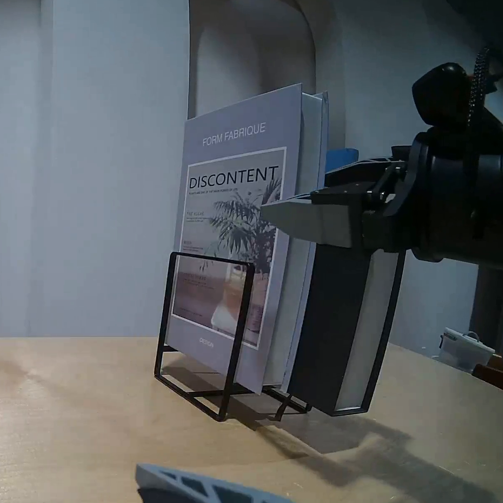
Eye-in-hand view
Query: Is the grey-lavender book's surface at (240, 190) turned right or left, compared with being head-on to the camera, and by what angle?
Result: left by 50°
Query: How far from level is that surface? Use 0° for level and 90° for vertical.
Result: 90°
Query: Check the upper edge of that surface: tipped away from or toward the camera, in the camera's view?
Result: away
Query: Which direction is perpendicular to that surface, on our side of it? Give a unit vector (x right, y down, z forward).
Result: (-0.74, -0.08, -0.66)
